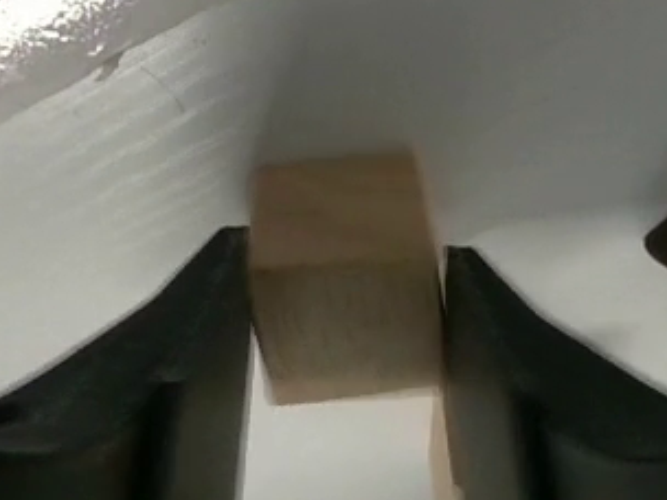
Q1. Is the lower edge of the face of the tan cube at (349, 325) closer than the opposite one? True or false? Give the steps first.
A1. Normal (right, down, forward): (-0.01, 0.52, -0.85)
Result: false

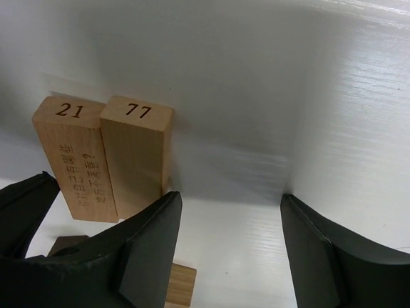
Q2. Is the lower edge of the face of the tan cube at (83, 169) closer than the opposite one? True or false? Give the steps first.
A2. Normal (right, down, forward): (-0.10, 0.72, -0.68)
Result: false

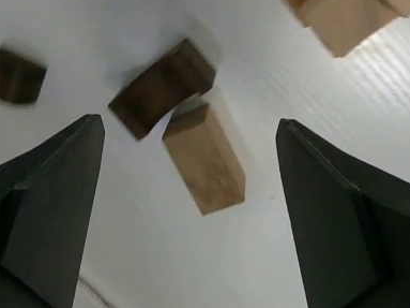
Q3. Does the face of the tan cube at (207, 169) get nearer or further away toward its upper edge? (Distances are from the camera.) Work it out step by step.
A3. Normal (right, down, forward): (-0.07, 0.45, -0.89)
Result: nearer

